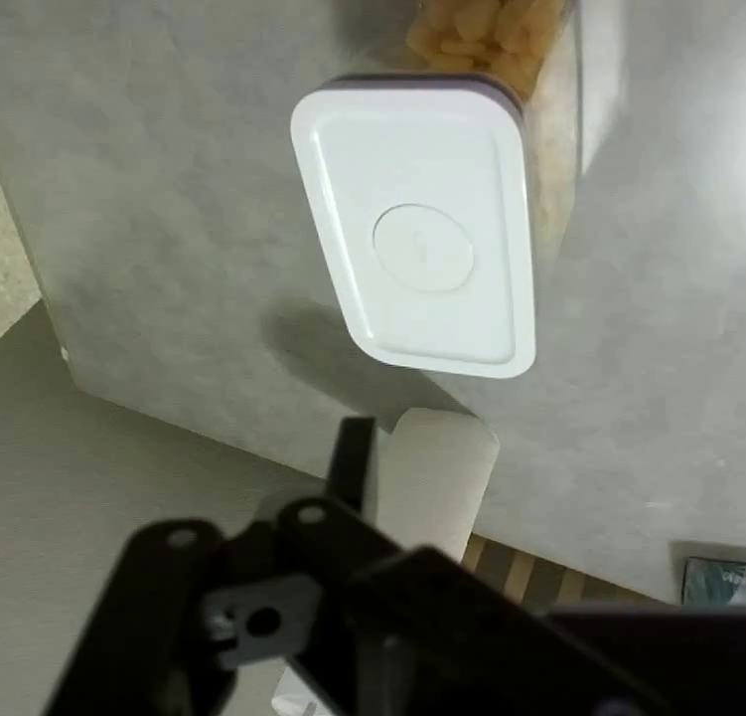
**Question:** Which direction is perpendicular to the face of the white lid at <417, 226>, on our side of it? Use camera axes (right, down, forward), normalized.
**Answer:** [-0.36, 0.69, -0.62]

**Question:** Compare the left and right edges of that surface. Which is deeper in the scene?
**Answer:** The left edge.

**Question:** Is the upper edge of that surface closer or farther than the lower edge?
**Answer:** Closer.

